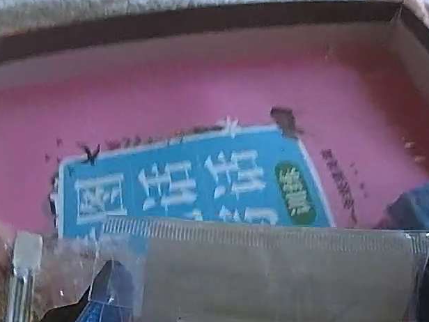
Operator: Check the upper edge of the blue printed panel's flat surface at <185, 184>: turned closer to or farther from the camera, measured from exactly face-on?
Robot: farther from the camera
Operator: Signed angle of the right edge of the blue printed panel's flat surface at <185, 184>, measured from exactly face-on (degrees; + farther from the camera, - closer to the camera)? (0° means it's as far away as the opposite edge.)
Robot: -4
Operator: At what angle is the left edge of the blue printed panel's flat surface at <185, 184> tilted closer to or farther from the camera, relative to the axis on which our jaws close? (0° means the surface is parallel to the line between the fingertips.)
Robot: 5 degrees closer to the camera
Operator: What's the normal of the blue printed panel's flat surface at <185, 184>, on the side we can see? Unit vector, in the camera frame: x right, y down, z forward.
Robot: (0.00, -0.62, -0.78)
